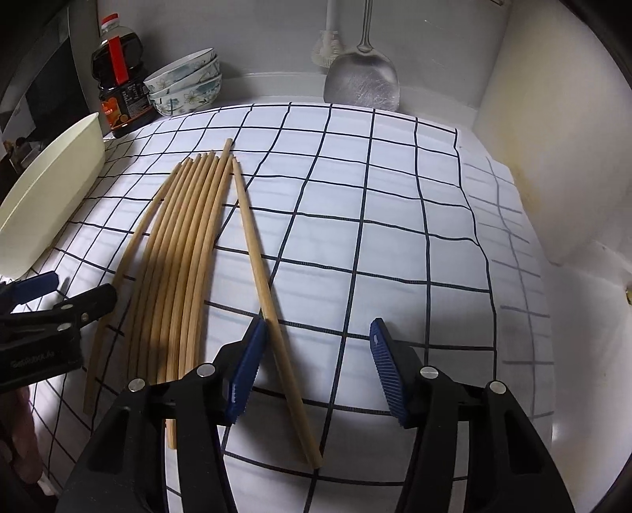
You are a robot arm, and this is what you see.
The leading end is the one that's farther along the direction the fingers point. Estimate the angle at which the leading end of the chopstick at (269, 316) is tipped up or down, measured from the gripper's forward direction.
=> 44 degrees up.
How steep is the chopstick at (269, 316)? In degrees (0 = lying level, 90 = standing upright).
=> 0 degrees.
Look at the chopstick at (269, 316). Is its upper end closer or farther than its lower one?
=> Farther.
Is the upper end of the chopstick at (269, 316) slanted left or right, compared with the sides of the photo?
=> Left.
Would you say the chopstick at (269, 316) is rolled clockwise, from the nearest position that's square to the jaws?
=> No.
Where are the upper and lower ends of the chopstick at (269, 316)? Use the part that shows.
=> (237, 158) and (319, 467)
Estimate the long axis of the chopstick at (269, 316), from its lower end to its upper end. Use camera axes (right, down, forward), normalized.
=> [-0.31, -0.79, 0.53]
